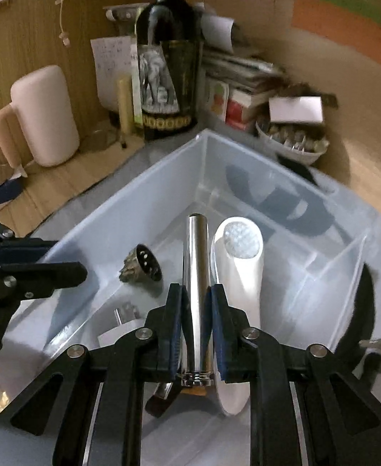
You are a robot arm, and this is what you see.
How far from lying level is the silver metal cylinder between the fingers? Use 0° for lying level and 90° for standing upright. 2 degrees
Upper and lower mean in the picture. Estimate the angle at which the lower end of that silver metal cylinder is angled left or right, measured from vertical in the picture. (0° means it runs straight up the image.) 0 degrees
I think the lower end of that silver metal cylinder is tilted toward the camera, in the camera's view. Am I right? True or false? True
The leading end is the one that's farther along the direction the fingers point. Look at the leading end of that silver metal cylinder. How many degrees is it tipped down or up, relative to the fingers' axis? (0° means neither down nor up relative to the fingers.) 40 degrees up
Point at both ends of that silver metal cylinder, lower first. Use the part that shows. (196,386) and (197,213)
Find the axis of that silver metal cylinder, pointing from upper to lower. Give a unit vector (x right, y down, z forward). x=-0.02, y=0.81, z=-0.59
